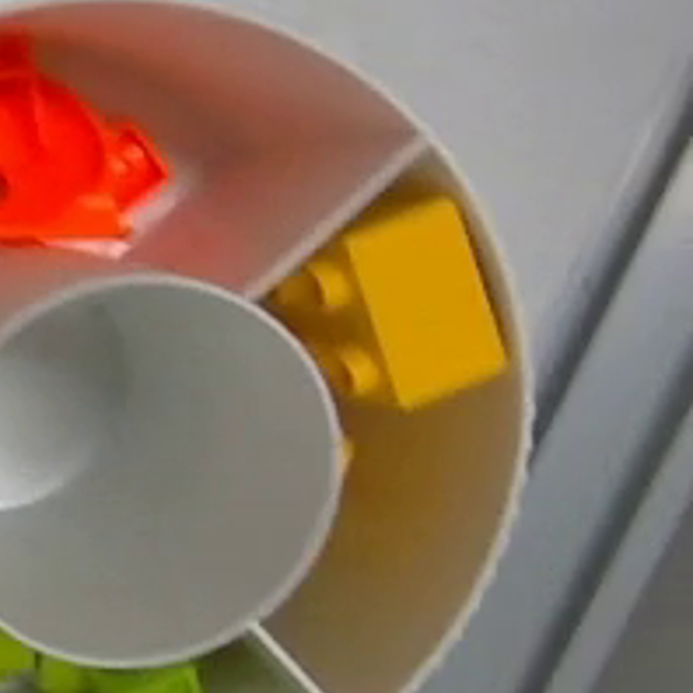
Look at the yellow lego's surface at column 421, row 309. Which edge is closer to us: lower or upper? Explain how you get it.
Normal (right, down, forward): [0.42, 0.16, -0.89]
Result: the upper edge
